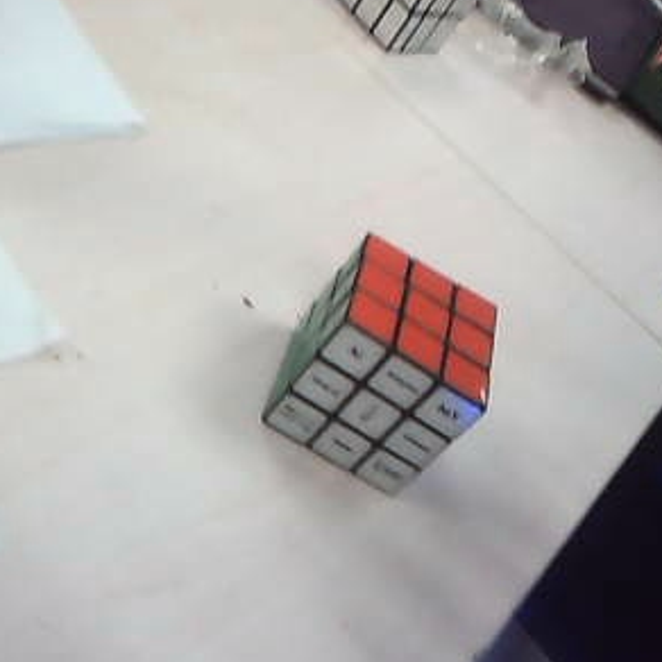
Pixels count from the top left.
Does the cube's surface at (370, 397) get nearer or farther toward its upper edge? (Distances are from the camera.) nearer
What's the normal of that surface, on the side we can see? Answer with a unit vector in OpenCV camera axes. x=-0.19, y=0.61, z=-0.77
